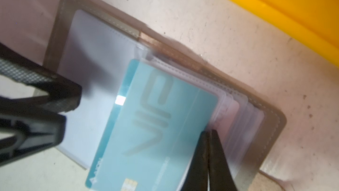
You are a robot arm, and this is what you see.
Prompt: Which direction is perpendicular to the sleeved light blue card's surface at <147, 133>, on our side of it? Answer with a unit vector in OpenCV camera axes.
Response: [-0.24, 0.39, -0.89]

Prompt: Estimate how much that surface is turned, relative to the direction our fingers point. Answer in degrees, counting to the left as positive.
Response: 2

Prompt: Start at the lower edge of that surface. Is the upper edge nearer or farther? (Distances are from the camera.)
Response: nearer

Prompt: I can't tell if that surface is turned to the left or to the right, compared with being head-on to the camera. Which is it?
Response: left

